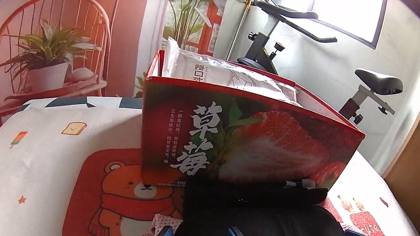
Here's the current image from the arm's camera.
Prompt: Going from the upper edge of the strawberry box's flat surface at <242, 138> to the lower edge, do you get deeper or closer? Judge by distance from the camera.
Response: deeper

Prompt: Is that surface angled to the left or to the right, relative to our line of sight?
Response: right

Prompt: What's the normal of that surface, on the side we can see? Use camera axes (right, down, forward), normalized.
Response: (0.16, 0.42, -0.89)

